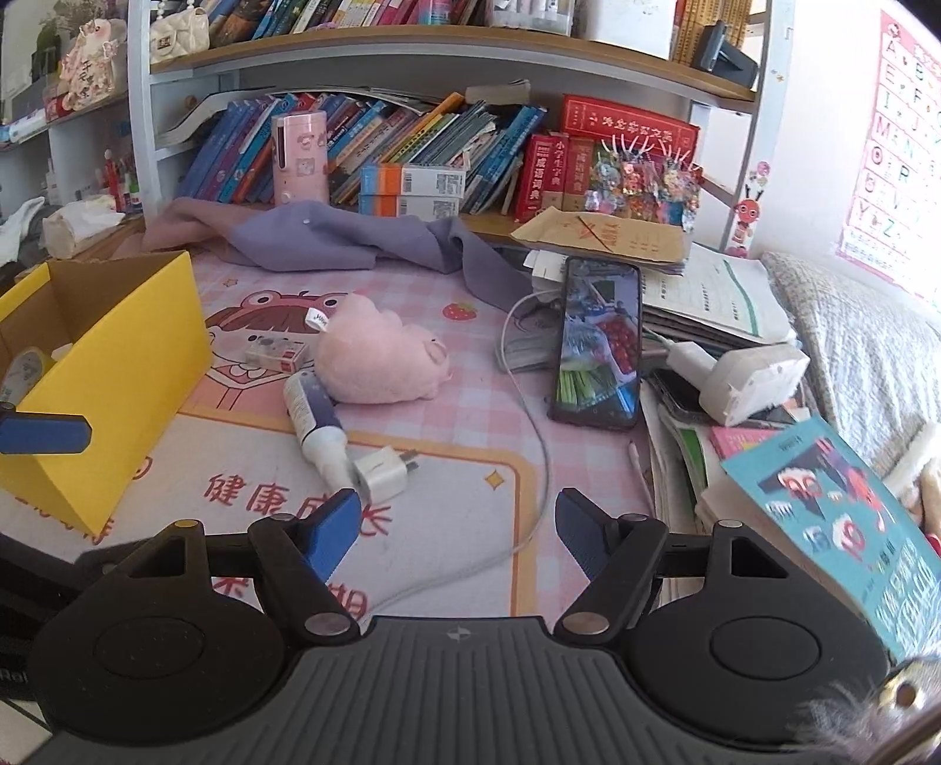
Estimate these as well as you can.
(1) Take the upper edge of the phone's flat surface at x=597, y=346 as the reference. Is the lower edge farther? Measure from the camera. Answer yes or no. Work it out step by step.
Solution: Normal (right, down, forward): (-0.10, -0.33, -0.94)
Result: No
